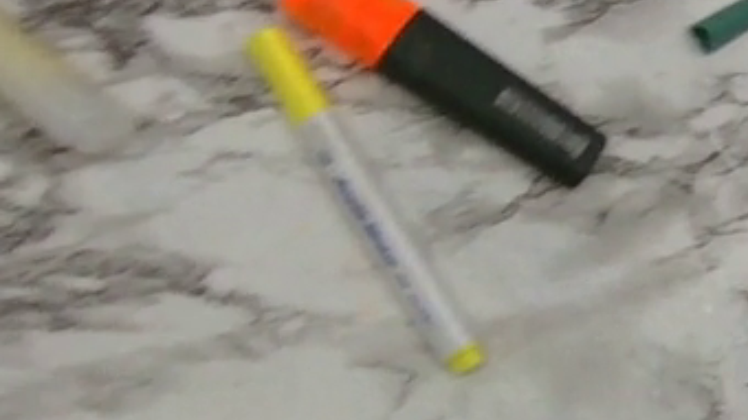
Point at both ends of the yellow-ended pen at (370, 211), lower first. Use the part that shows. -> (470, 371) and (258, 31)
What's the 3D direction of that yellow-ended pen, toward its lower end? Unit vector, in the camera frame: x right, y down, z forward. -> x=0.46, y=0.86, z=-0.23
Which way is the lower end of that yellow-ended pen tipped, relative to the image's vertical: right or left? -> right
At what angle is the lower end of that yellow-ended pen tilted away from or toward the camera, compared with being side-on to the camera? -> toward by 14 degrees
